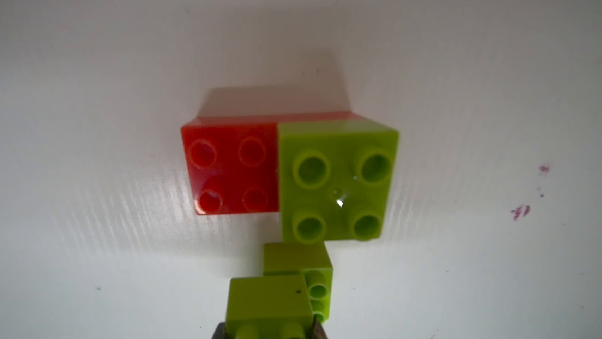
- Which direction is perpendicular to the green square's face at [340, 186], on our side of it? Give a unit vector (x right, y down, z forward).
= (0.14, 0.25, -0.96)
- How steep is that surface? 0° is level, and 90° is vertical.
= 3°.
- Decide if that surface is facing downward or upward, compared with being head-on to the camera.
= Downward.
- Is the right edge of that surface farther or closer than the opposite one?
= Farther.
